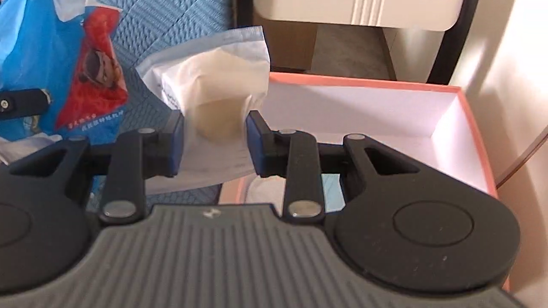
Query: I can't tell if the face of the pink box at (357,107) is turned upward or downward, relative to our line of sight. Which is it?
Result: down
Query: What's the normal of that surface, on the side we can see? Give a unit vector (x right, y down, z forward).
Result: [-0.08, 0.82, -0.57]
